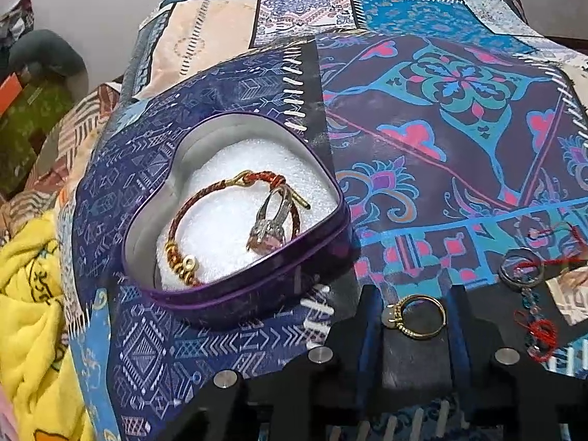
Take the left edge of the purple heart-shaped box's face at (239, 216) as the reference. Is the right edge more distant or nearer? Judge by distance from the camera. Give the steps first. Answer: Normal (right, down, forward): [-0.25, -0.58, -0.78]
Result: nearer
